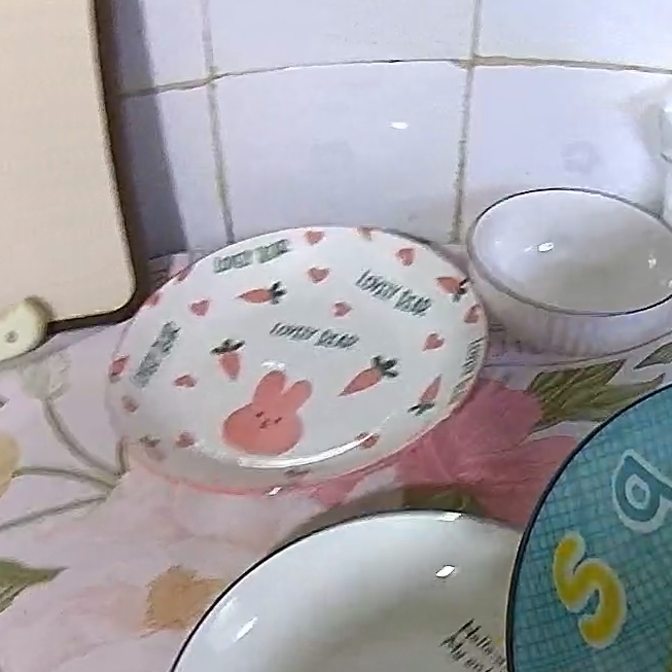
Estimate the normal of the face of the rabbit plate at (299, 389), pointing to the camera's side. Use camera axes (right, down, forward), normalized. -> [-0.10, -0.74, -0.66]
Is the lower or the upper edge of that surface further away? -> upper
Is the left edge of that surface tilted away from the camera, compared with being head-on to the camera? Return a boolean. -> true
